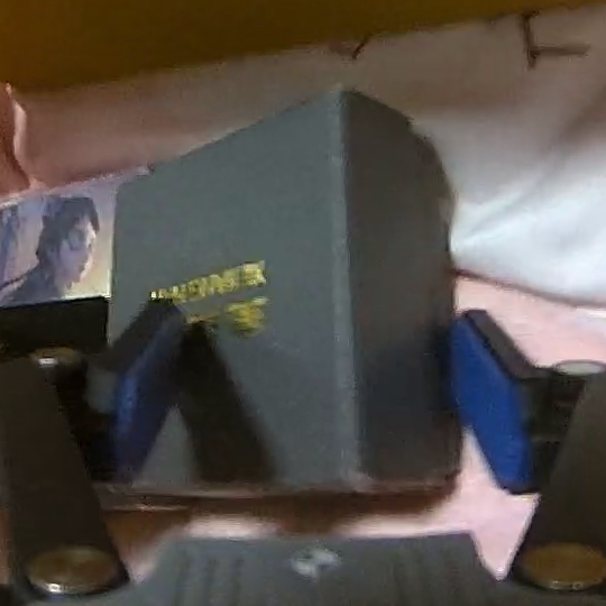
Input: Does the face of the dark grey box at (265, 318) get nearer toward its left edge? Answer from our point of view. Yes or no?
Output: no
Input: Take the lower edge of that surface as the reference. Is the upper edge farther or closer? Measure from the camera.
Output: farther
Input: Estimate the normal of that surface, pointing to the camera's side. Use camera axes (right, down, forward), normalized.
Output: (-0.68, -0.11, -0.72)
